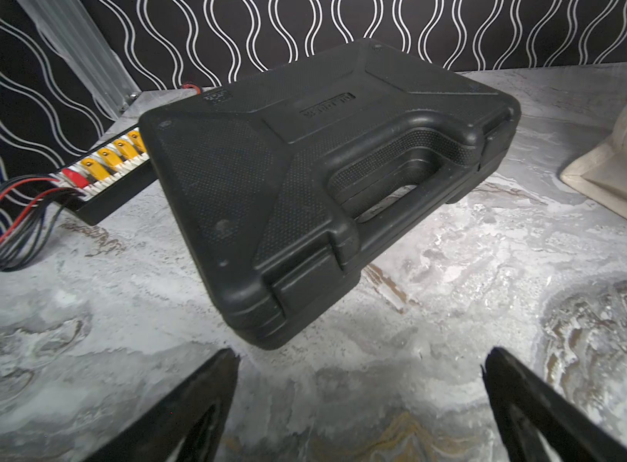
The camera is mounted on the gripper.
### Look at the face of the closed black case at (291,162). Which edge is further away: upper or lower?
upper

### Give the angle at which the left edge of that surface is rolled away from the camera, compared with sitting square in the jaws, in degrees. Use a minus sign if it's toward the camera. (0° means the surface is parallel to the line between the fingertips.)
1

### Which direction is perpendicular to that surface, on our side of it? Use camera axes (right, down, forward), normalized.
x=-0.17, y=-0.61, z=-0.77

